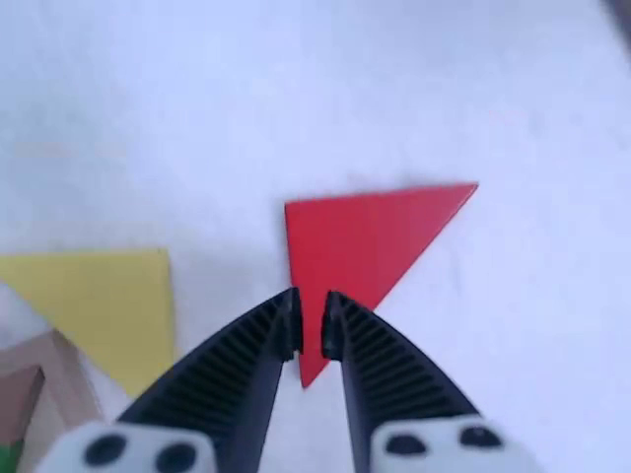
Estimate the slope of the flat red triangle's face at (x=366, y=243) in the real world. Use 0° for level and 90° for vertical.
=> 2°
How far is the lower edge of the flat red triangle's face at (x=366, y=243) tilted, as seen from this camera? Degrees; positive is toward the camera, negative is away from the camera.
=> -6
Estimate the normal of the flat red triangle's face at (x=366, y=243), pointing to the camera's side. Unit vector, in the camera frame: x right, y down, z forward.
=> [-0.05, 0.09, -0.99]
